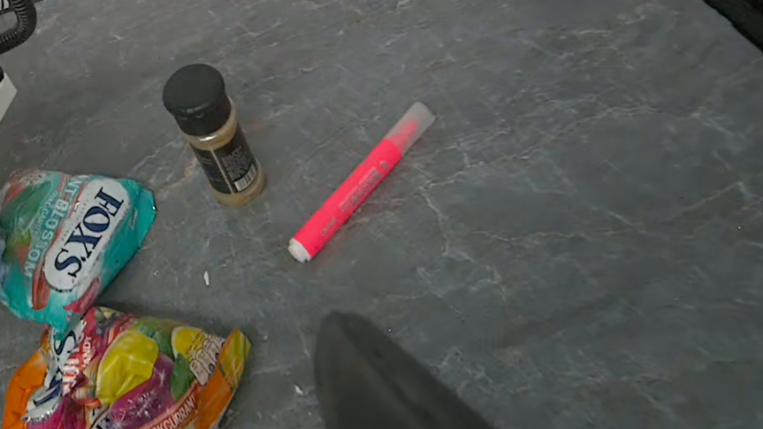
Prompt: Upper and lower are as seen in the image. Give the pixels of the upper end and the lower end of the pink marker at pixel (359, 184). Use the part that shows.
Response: (428, 108) and (294, 257)

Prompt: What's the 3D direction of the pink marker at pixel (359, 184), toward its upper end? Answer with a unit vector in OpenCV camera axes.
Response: x=0.60, y=-0.69, z=0.40

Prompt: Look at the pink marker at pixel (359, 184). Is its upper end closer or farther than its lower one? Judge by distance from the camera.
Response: Farther

